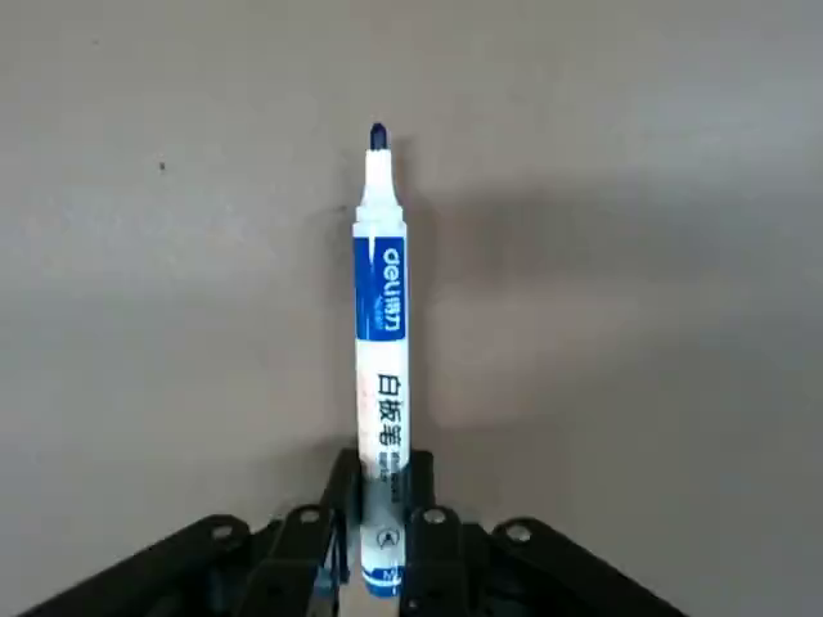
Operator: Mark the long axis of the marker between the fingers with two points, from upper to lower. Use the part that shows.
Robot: [379, 124] and [385, 597]
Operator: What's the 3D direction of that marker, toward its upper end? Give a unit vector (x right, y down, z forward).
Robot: x=-0.01, y=-0.99, z=-0.11
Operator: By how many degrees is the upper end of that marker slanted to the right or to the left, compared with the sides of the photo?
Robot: 1 deg left
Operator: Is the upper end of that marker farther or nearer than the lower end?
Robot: Nearer
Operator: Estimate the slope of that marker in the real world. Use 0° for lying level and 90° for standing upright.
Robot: 2 deg
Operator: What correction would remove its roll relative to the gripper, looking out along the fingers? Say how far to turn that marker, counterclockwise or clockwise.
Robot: 0 deg
